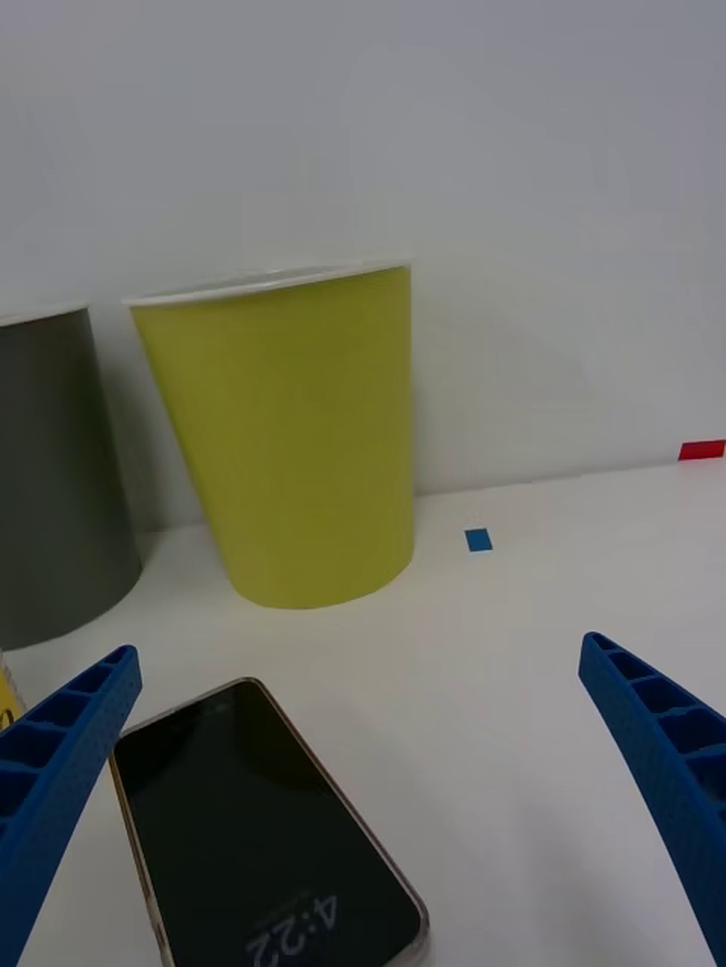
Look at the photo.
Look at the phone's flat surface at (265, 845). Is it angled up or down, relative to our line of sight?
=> up
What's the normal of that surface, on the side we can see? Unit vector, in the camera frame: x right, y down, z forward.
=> x=-0.13, y=-0.91, z=-0.39
